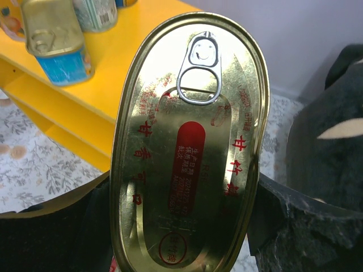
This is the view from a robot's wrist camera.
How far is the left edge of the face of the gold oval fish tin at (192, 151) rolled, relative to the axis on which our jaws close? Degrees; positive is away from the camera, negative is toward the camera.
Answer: 0
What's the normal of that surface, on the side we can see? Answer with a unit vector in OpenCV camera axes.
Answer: [-0.02, -0.03, -1.00]
